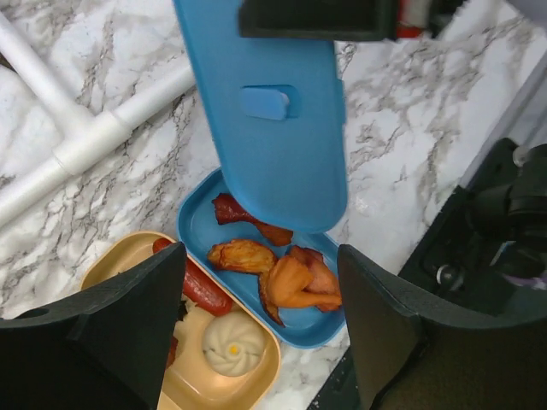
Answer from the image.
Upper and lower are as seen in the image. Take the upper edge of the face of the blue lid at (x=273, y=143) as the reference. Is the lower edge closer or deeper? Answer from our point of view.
Deeper
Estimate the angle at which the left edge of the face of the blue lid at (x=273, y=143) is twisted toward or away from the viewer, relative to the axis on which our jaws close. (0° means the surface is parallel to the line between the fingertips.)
Away by 35 degrees
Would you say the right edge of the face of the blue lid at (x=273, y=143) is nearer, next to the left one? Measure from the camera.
Yes
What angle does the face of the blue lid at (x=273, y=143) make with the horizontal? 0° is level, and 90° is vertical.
61 degrees
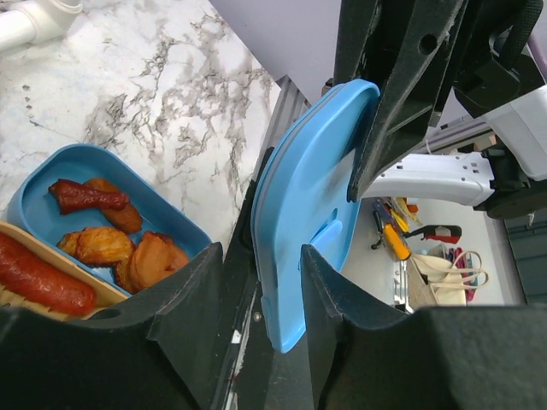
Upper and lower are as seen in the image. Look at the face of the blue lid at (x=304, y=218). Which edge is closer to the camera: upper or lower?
Upper
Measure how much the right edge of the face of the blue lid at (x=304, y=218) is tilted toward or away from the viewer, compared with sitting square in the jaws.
Away by 58 degrees
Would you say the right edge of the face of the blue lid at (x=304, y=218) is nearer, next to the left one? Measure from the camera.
No
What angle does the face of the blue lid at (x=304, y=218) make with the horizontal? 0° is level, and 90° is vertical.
41 degrees
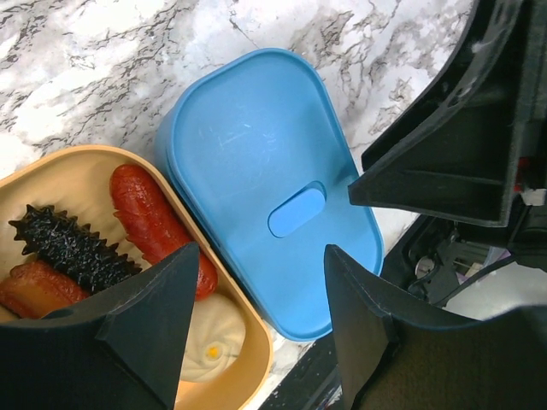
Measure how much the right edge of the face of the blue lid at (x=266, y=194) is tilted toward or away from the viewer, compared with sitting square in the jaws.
Away by 31 degrees
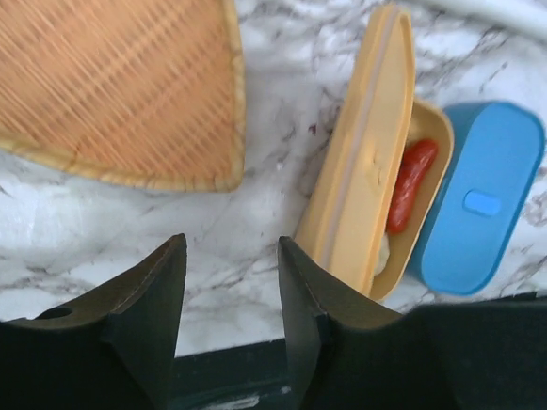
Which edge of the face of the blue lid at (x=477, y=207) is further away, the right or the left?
Right
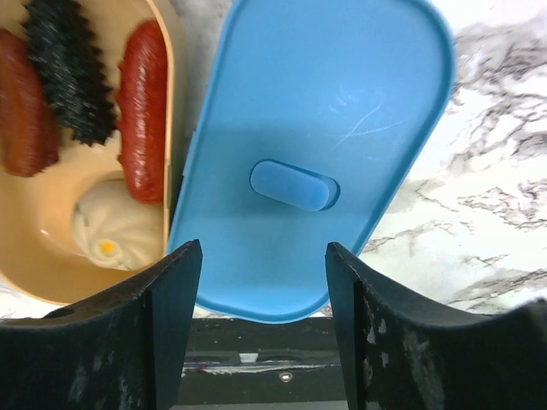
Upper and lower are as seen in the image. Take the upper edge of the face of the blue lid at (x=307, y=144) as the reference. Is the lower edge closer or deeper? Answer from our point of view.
Deeper
